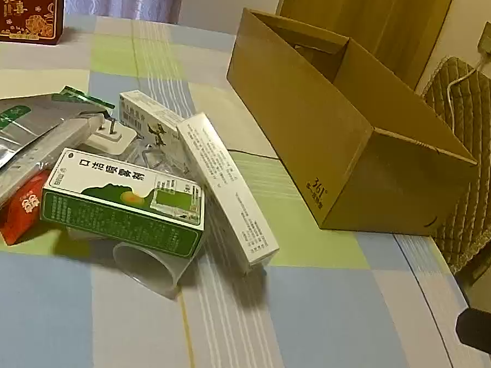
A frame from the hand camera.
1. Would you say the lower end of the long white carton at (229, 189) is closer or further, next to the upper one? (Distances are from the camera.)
Closer
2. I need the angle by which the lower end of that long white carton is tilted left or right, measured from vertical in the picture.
Right by 29°
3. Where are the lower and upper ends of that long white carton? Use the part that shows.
(267, 263) and (187, 118)
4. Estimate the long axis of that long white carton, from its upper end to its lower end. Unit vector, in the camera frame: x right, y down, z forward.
x=0.47, y=0.84, z=-0.27
